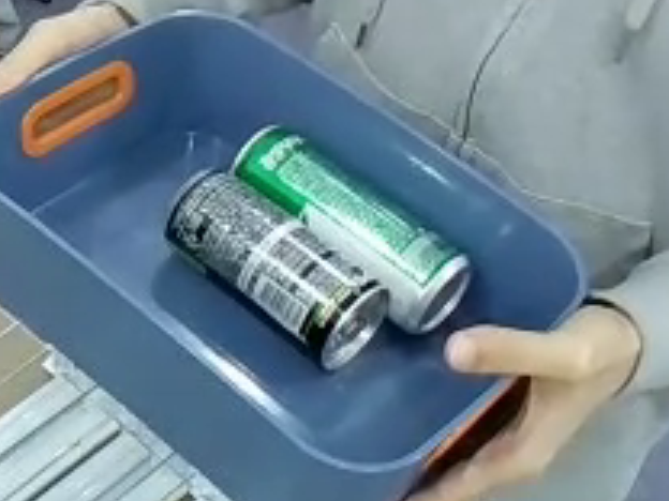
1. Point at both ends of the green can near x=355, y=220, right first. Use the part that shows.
x=457, y=303 and x=250, y=140
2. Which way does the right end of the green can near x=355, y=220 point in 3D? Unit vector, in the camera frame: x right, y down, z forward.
[0.73, 0.59, -0.35]
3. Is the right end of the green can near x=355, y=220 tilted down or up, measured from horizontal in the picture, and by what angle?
down by 38°
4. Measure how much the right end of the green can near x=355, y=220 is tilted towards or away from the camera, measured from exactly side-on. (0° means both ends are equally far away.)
towards the camera by 21°
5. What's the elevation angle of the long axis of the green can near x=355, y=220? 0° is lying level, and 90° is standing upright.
3°
